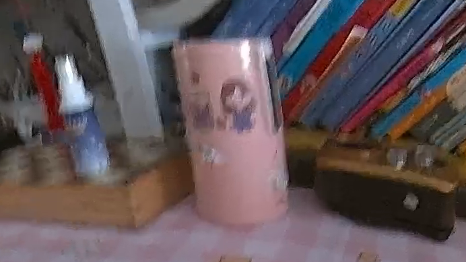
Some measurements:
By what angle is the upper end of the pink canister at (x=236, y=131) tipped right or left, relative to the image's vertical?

6 degrees left

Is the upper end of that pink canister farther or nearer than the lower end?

nearer

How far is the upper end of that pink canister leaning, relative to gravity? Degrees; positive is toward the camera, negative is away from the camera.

-2

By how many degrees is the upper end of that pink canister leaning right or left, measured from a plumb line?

2 degrees right

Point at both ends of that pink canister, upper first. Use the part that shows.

(x=224, y=38) and (x=243, y=226)

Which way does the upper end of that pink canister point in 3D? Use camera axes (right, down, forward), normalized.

(-0.06, -0.98, -0.21)

